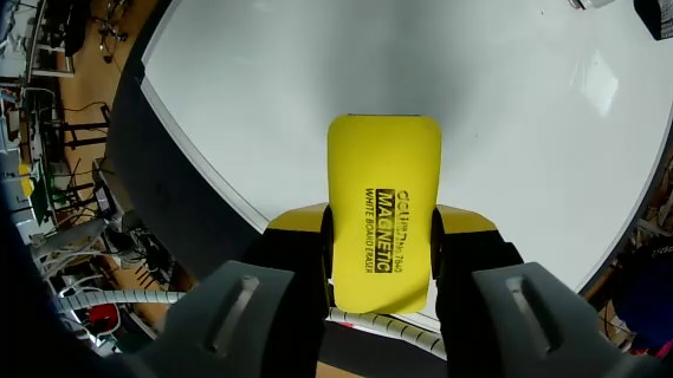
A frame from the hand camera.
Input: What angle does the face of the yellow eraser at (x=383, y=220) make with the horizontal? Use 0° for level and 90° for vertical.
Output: 6°
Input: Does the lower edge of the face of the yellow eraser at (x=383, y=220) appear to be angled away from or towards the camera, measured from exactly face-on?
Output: away
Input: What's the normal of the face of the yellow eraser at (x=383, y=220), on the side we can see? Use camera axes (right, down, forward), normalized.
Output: x=-0.16, y=0.24, z=-0.96
